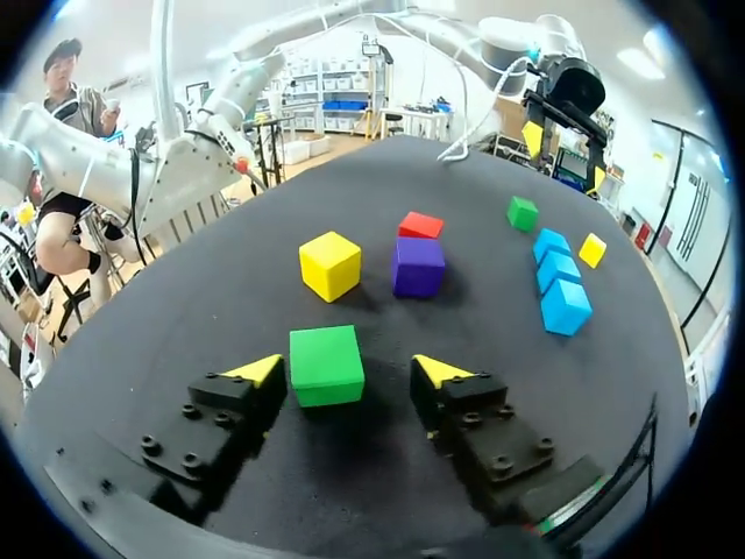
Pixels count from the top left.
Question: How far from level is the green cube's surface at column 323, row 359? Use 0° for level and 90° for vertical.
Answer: 1°.

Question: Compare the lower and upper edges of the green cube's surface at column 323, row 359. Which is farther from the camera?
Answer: The upper edge.

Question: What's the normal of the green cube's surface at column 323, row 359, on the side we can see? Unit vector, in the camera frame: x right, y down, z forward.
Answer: x=0.08, y=-0.71, z=-0.70

